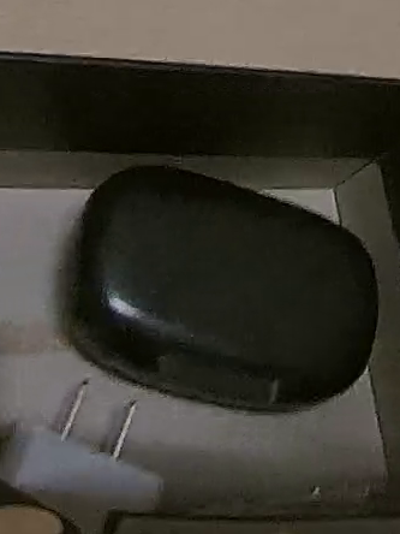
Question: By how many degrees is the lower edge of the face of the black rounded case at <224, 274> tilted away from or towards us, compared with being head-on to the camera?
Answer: towards by 15°

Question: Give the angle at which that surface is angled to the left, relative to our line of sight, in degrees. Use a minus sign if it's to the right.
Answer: -22

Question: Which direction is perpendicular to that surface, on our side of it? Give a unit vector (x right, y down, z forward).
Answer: (0.35, -0.24, -0.91)

